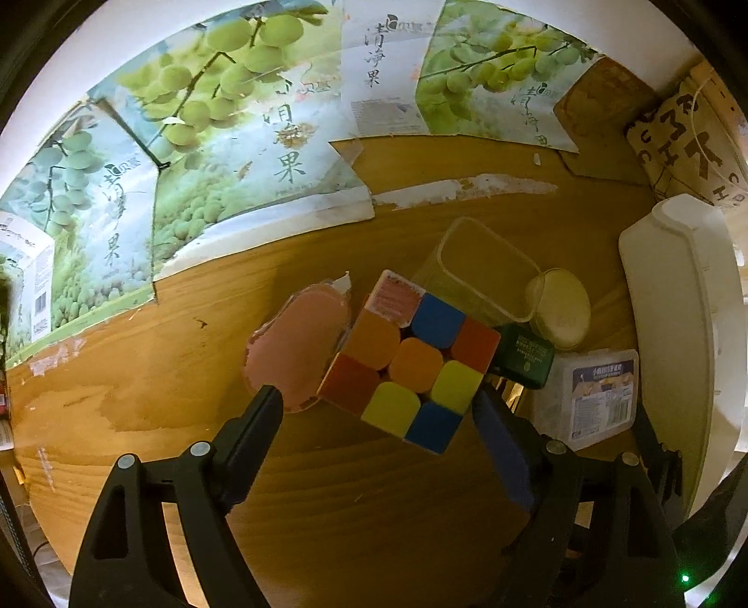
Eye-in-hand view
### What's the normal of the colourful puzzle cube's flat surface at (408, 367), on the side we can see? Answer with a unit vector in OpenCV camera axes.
x=0.08, y=-0.16, z=-0.98

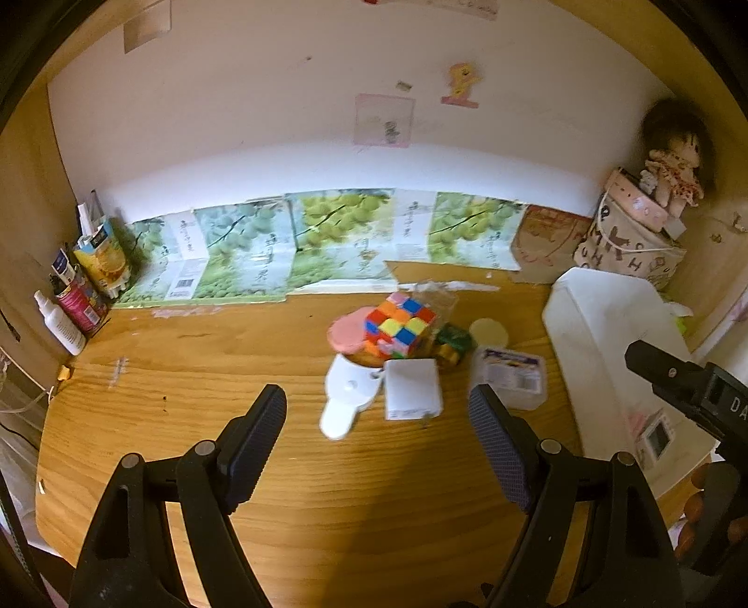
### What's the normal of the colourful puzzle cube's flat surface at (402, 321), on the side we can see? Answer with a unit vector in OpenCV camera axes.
x=0.03, y=-0.67, z=-0.74

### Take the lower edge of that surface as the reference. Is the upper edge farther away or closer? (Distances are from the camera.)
farther away

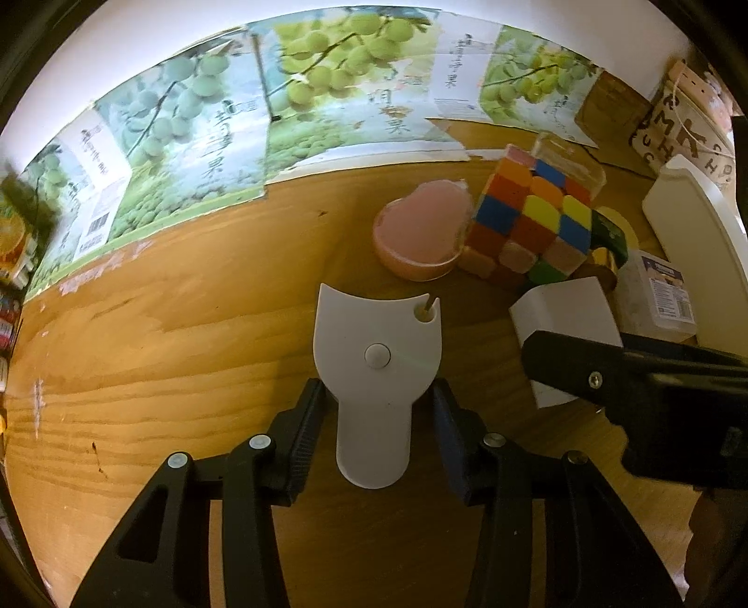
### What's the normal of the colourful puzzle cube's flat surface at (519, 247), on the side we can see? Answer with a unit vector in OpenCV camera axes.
x=-0.49, y=0.78, z=-0.38

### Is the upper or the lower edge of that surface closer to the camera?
upper

